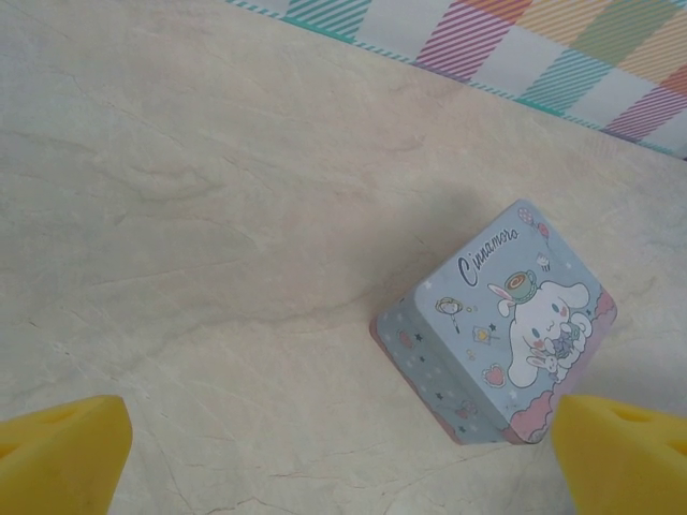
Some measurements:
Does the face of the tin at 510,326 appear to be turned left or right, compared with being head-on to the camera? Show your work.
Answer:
Normal (right, down, forward): (0.38, -0.41, -0.83)
Result: Right.
